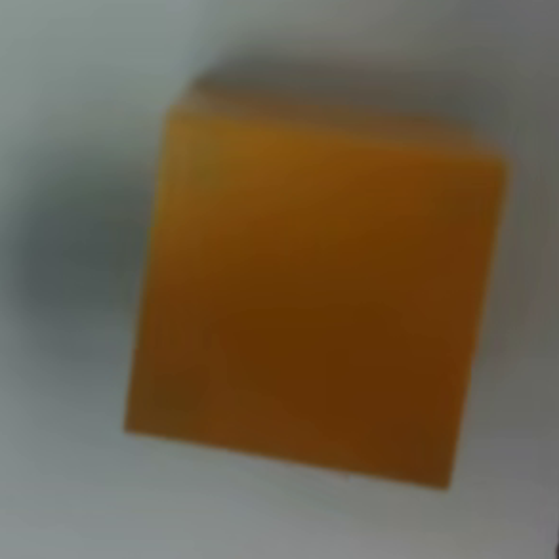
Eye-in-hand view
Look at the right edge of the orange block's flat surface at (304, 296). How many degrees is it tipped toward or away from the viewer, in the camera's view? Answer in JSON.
{"direction": "away", "degrees": 2}

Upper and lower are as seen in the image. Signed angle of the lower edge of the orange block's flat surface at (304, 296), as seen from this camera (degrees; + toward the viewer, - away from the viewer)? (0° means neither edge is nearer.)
-12

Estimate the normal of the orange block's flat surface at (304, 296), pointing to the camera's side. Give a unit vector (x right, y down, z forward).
x=0.01, y=0.20, z=-0.98

